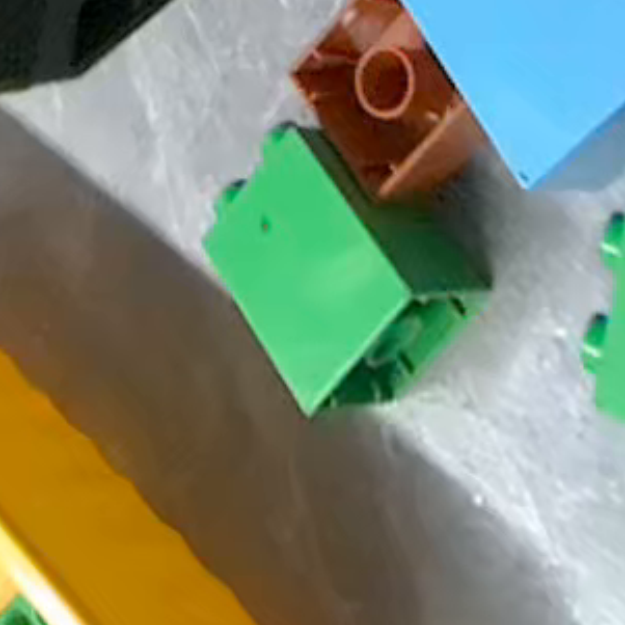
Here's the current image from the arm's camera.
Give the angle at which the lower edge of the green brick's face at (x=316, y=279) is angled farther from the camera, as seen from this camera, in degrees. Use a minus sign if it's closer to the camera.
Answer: 2
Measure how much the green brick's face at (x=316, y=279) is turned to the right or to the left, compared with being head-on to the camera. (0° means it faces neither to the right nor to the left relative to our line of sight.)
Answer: 34 degrees left
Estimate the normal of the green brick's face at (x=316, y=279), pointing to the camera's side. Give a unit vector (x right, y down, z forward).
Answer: x=-0.56, y=0.05, z=-0.83
